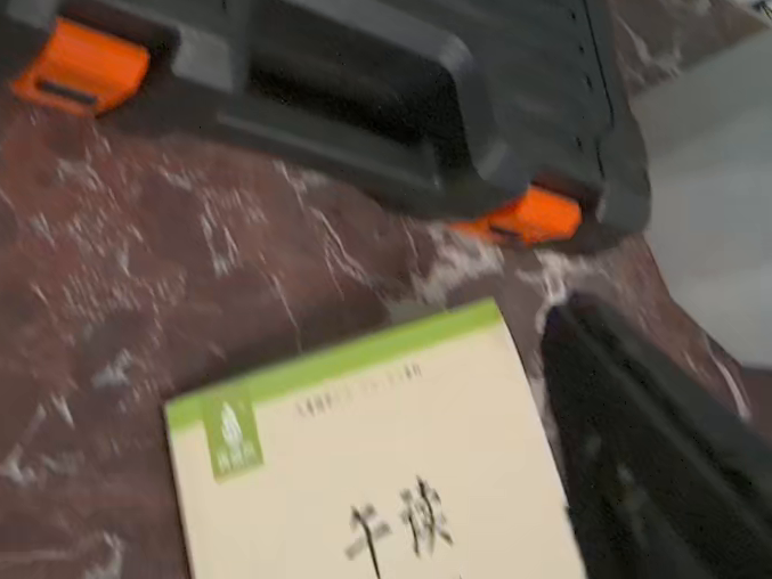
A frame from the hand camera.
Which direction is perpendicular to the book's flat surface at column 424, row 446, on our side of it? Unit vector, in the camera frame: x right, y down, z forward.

x=0.56, y=0.02, z=-0.83

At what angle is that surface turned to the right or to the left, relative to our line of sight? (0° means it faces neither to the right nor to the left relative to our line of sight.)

36° right

